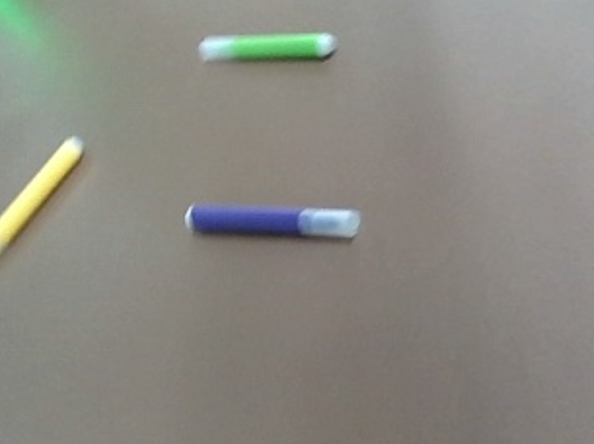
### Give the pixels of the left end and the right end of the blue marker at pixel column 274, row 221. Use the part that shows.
column 185, row 216 and column 359, row 225

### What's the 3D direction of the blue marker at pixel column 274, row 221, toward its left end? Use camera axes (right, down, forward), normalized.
[-0.79, -0.03, 0.61]

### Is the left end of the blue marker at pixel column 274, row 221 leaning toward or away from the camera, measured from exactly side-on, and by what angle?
40° away from the camera

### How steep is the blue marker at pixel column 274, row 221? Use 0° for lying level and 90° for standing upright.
1°

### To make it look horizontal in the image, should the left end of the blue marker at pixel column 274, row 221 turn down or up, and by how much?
Turn it 3° down

